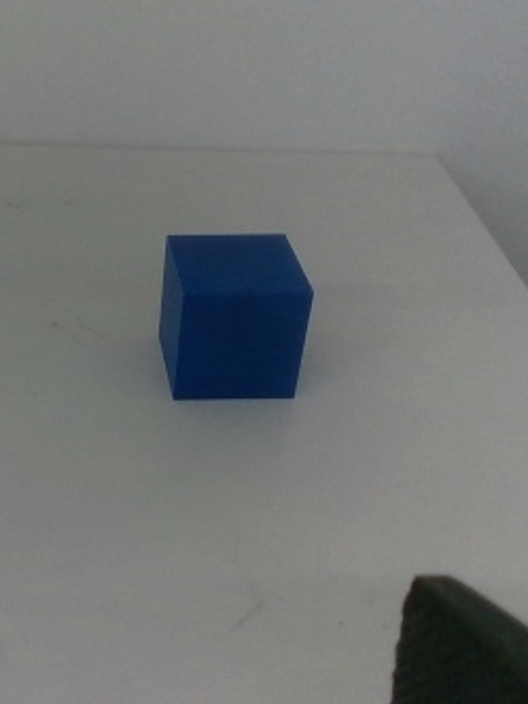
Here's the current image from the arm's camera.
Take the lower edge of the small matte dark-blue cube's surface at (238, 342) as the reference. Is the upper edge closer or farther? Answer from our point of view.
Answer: Closer.
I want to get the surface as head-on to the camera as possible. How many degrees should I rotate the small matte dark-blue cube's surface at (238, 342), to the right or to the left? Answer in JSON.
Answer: {"turn": "left", "degrees": 11}
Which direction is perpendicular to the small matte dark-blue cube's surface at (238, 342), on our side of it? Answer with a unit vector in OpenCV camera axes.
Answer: (0.17, 0.56, -0.81)
